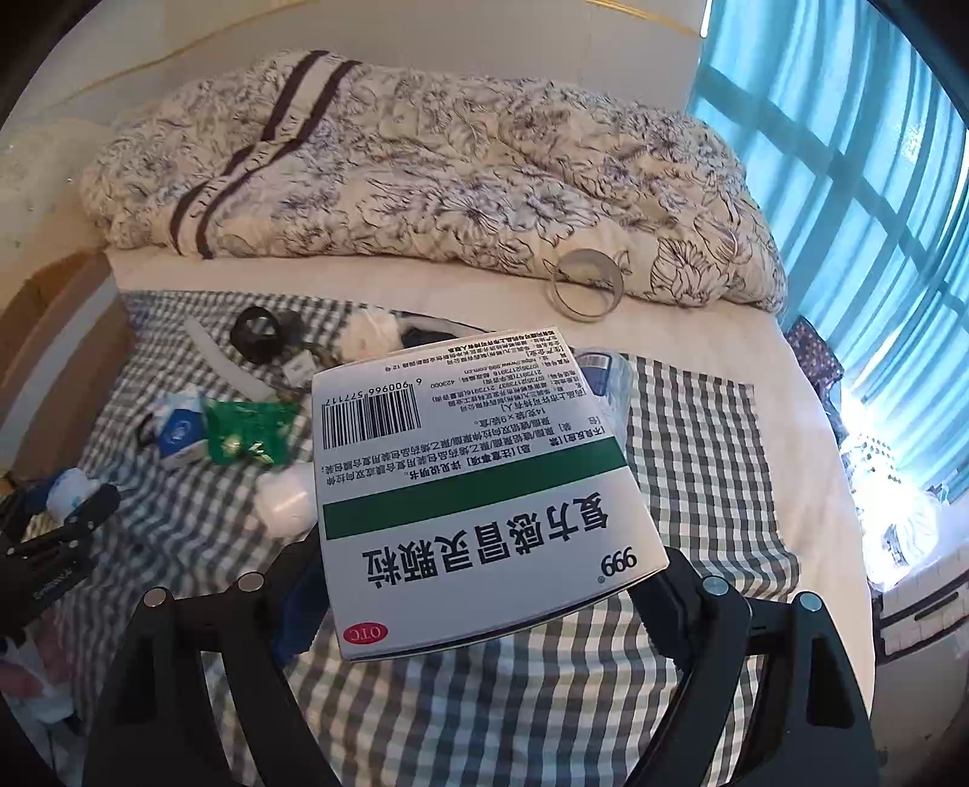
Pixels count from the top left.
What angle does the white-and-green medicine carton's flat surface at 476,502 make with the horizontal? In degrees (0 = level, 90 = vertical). 7 degrees
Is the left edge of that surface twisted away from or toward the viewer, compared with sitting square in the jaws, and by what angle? 1 degree toward
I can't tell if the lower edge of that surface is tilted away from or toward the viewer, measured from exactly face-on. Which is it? Toward
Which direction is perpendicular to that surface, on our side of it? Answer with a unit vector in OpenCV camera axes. (0.03, -0.57, -0.82)
